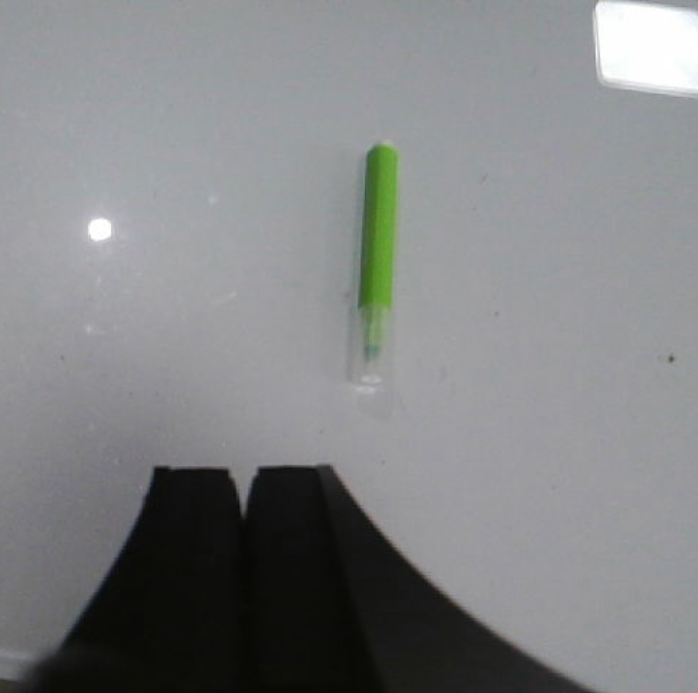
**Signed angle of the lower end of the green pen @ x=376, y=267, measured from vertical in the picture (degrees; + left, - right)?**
3

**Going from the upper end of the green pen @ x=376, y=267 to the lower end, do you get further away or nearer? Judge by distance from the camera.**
nearer

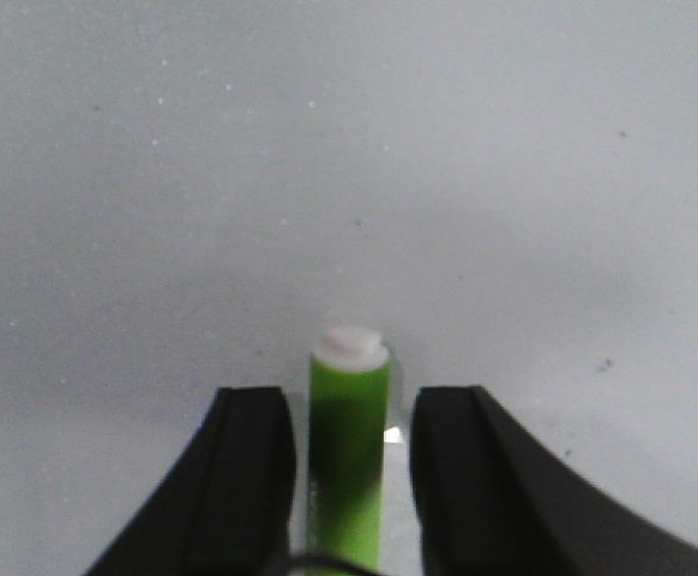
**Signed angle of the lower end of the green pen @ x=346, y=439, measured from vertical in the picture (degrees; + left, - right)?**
1

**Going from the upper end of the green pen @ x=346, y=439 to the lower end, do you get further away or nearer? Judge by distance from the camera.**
further away

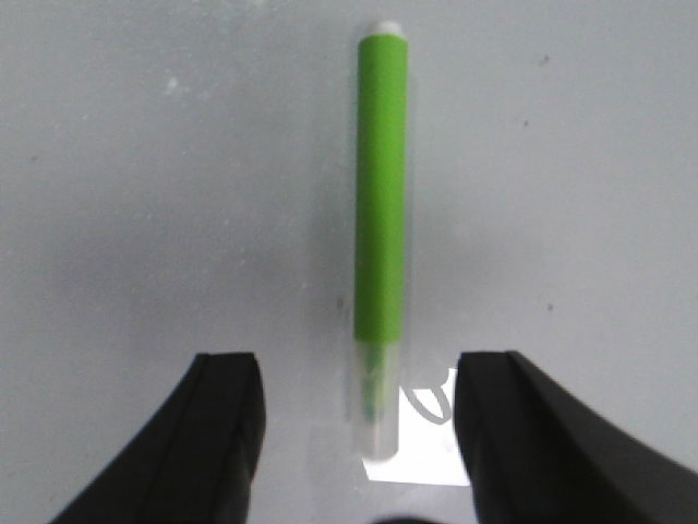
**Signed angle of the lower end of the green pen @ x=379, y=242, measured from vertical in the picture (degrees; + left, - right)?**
1

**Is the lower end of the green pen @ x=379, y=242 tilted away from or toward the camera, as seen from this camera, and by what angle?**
3 degrees away

